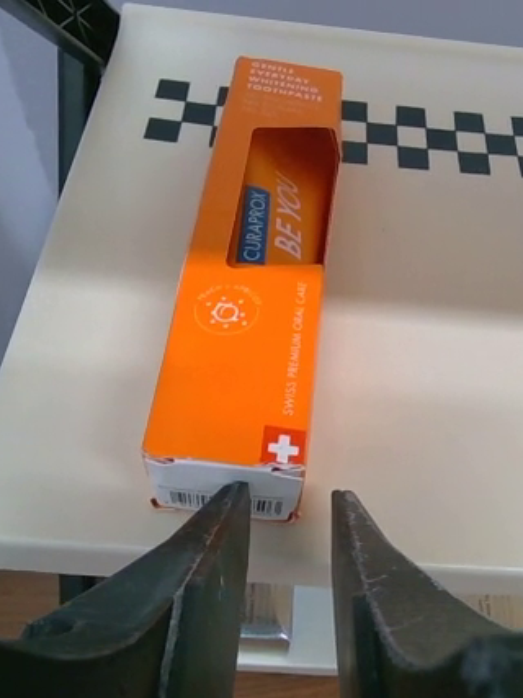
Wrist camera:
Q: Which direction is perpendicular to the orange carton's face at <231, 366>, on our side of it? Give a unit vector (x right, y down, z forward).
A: [0.03, -0.56, -0.83]
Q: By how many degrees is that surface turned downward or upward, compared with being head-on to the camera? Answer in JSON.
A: {"direction": "up", "degrees": 33}
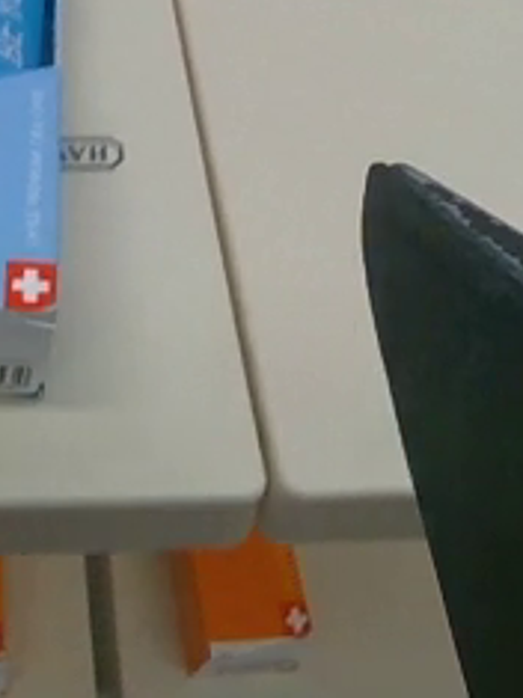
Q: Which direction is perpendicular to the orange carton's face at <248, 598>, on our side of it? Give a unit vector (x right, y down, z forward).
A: [0.19, -0.47, -0.86]
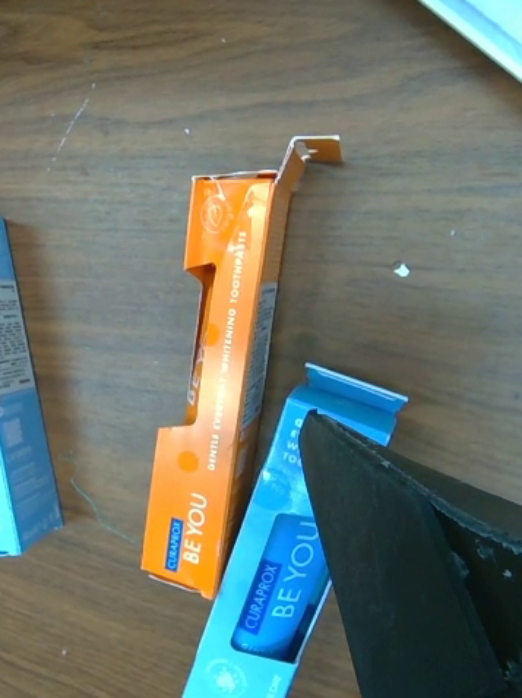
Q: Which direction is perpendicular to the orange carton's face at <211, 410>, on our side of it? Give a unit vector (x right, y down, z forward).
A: [-0.29, 0.11, -0.95]
